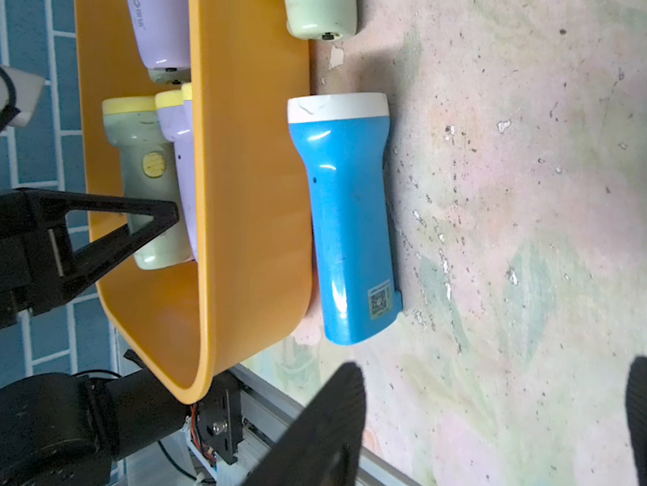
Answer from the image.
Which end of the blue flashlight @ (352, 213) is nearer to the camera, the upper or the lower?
Upper.
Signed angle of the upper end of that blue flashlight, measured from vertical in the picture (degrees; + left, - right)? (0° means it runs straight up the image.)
7
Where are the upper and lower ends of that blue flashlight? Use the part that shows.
(337, 93) and (368, 340)
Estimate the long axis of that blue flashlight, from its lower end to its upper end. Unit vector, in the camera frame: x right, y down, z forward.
(-0.17, -0.93, -0.33)
